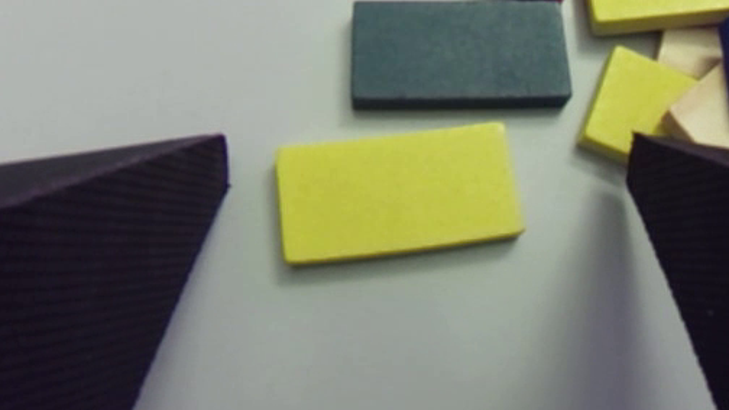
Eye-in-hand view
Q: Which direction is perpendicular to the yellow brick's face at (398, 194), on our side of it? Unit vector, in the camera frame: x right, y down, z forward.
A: [-0.02, -0.19, -0.98]
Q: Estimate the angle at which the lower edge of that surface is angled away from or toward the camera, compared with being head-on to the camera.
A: 12 degrees toward the camera
